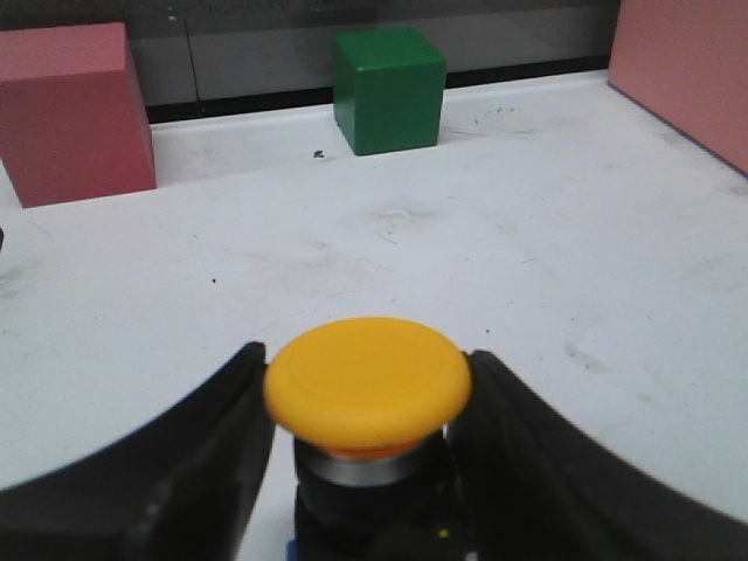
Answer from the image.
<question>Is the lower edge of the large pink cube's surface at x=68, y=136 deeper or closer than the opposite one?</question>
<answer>Deeper</answer>
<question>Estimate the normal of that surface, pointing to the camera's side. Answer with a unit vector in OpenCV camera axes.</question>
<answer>[0.29, 0.67, -0.68]</answer>
